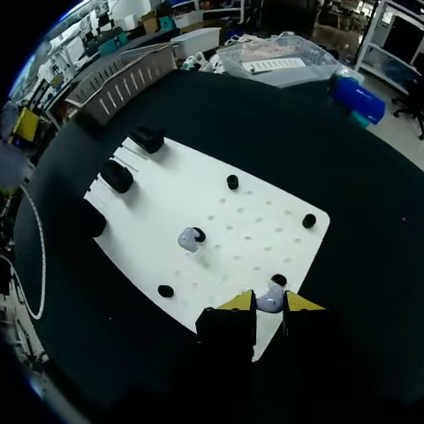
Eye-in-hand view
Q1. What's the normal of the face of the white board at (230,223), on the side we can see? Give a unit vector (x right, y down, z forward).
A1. x=-0.23, y=-0.36, z=-0.90

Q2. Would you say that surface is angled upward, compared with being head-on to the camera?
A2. yes

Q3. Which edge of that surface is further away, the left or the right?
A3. left

